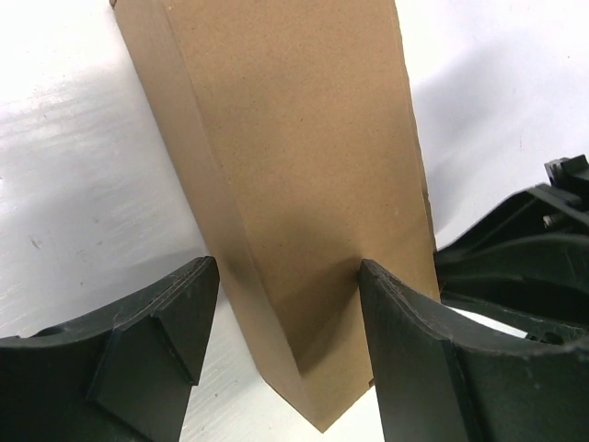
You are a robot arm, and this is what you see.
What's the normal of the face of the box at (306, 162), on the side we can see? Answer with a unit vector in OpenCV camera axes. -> [0.55, 0.14, -0.83]
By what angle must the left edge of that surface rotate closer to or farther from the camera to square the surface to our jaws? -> Turn it 34 deg farther from the camera.
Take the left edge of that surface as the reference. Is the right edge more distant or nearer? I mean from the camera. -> More distant.
